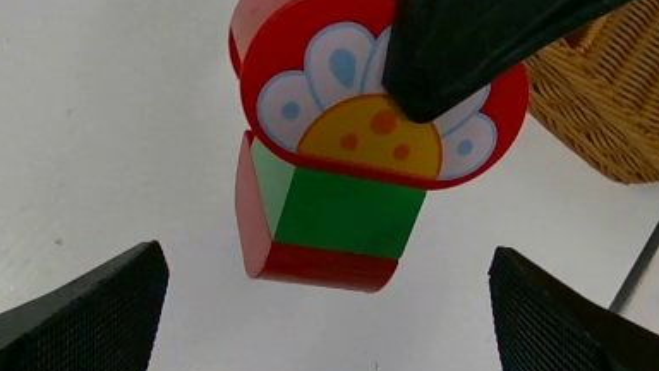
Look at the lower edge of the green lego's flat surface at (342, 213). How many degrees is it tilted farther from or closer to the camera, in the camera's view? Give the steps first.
Normal (right, down, forward): [0.13, 0.54, -0.83]
Result: 35° farther from the camera
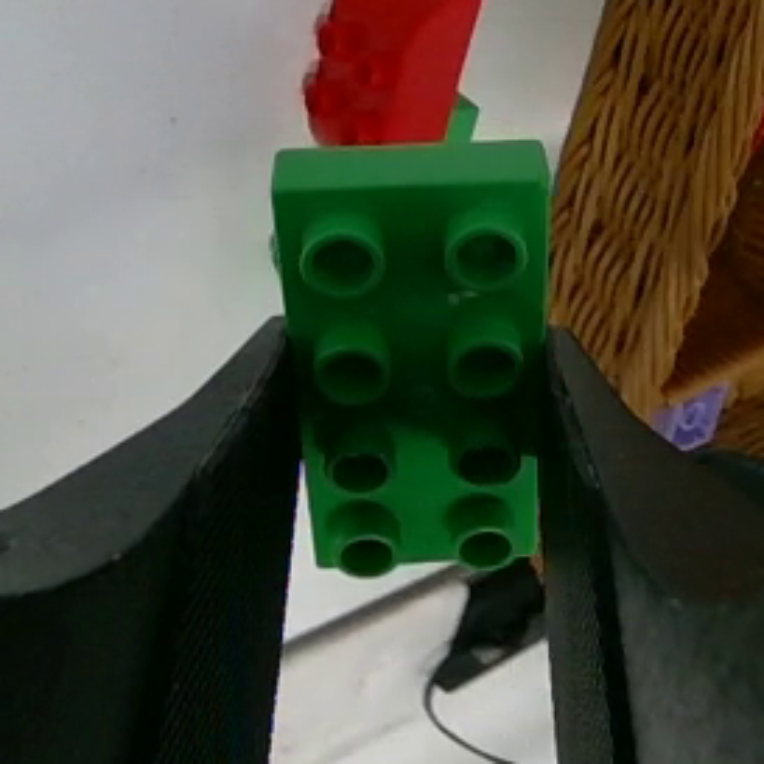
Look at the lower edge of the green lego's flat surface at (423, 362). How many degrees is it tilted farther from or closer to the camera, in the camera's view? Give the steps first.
Normal (right, down, forward): [-0.01, 0.63, -0.78]
Result: 38° farther from the camera
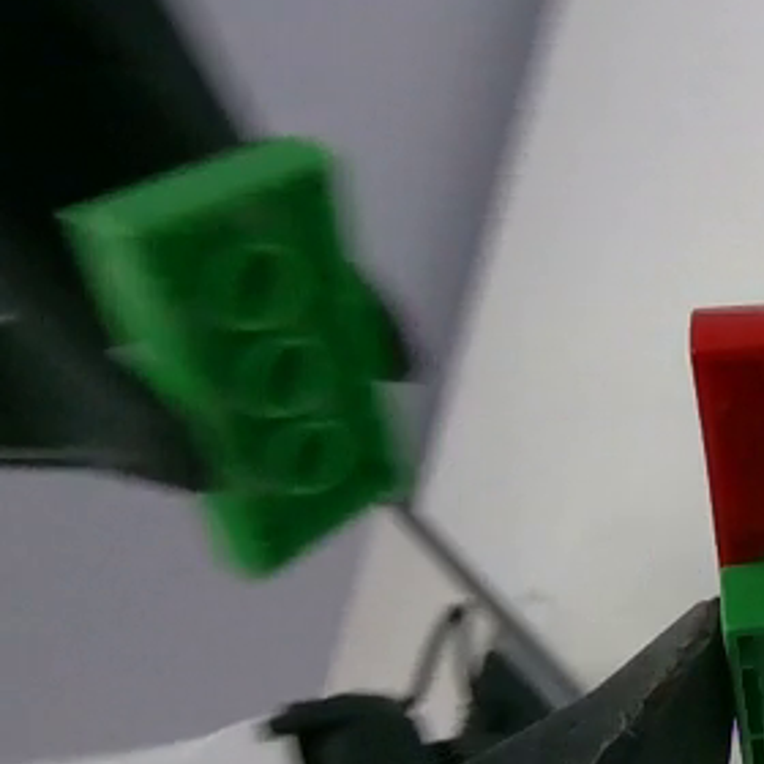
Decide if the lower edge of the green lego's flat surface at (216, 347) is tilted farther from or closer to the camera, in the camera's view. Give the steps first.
Normal (right, down, forward): [0.45, 0.42, -0.79]
Result: farther from the camera
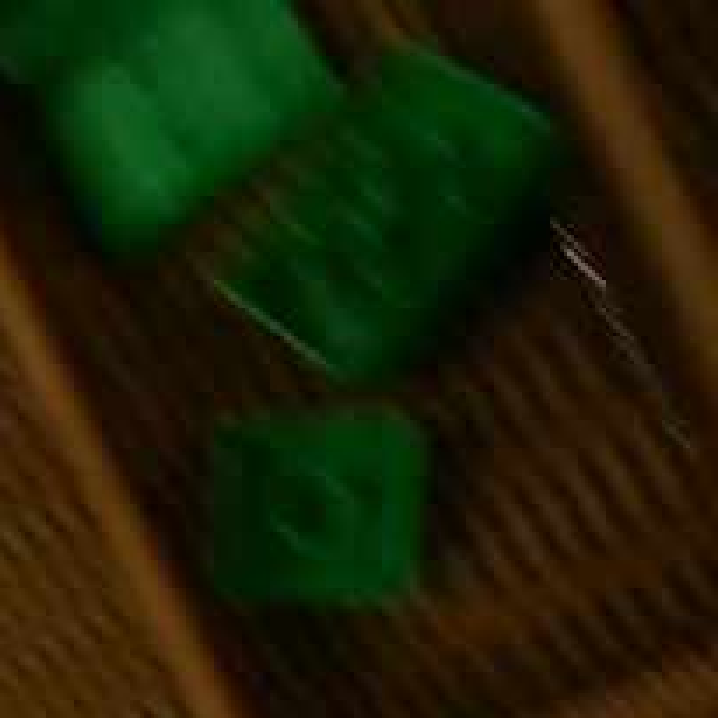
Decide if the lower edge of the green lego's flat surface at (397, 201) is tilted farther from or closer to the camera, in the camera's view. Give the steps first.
Normal (right, down, forward): [-0.16, -0.20, -0.97]
Result: closer to the camera
